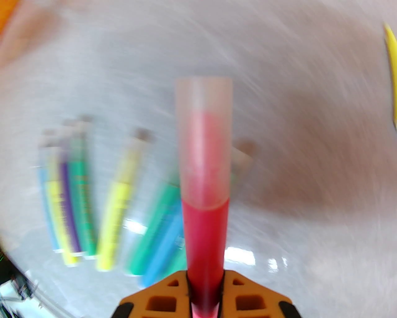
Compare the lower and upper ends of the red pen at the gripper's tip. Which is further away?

the lower end

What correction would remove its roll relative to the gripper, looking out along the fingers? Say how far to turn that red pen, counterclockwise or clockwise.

turn it 1° clockwise

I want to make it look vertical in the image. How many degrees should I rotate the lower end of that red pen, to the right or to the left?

turn it 1° to the left

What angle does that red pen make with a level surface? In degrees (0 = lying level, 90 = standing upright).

16°

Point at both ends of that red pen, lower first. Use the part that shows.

<206, 317> and <203, 76>

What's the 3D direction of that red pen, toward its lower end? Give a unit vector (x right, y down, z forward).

x=0.02, y=0.95, z=0.31

